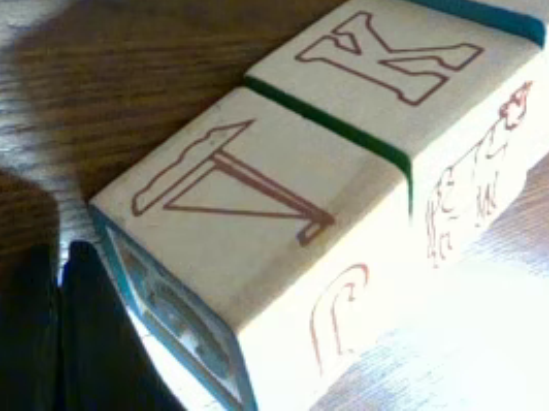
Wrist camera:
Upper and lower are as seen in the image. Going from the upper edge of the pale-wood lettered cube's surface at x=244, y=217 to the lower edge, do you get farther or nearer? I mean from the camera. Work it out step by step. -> Normal (right, down, forward): (-0.06, -0.63, -0.77)
Result: nearer
